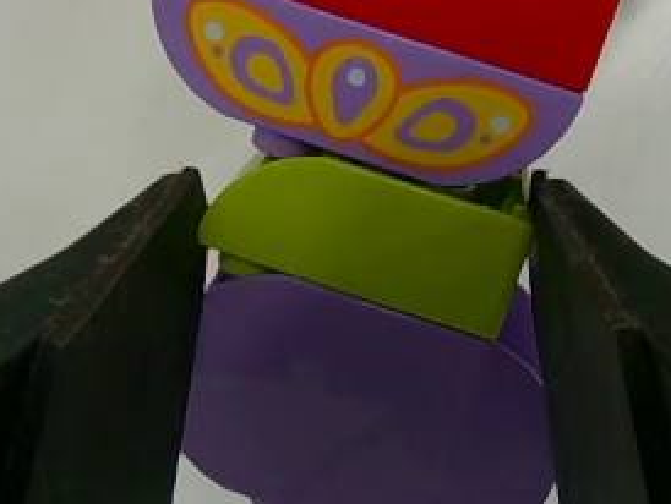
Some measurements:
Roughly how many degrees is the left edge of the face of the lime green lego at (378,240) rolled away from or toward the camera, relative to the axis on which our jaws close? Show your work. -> Normal (right, down, forward): x=-0.17, y=0.36, z=-0.92
Line between the fingertips: x=1.00, y=0.00, z=-0.08
Result: Away from the camera by 6 deg.
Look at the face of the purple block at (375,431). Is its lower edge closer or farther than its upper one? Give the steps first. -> Normal (right, down, forward): x=-0.16, y=0.39, z=-0.91
Result: Farther.
